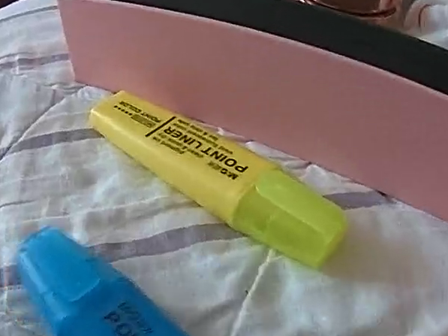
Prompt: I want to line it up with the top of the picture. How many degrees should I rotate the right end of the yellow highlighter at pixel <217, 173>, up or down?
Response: turn it up by 32°

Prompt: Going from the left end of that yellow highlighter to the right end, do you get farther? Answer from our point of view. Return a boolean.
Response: false

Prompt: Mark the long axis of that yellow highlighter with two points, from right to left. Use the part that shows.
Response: <335, 249> and <97, 101>

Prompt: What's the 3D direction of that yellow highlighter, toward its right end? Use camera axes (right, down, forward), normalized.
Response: [0.75, 0.46, -0.47]

